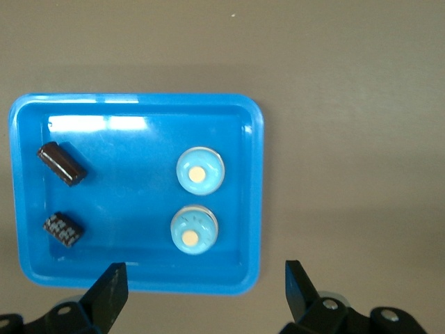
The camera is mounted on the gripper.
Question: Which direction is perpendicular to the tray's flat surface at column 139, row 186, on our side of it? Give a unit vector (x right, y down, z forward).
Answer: [-0.06, 0.12, -0.99]

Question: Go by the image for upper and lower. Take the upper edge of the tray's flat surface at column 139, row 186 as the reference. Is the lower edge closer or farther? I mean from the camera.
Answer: farther

